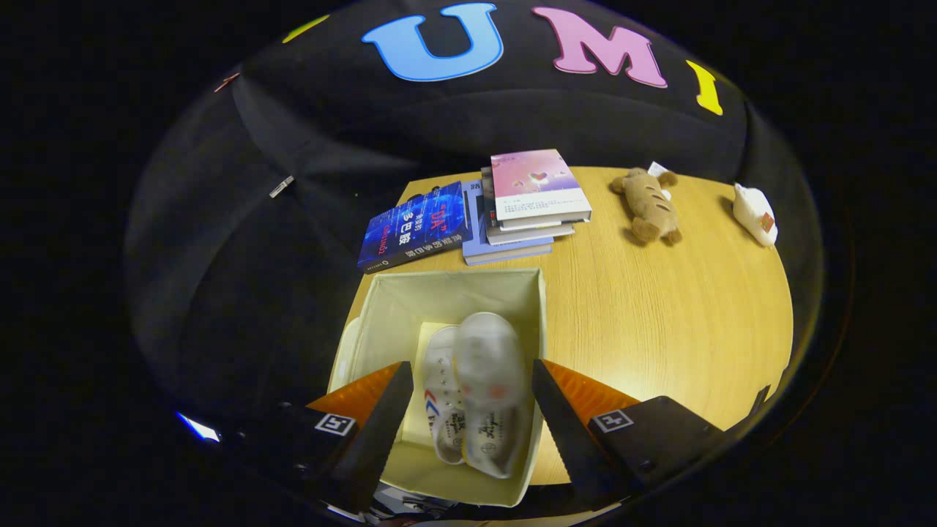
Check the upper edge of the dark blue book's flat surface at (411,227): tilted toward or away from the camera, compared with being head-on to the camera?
away

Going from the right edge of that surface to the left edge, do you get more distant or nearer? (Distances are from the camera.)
more distant

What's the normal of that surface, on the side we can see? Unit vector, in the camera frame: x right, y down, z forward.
[-0.37, -0.54, -0.75]

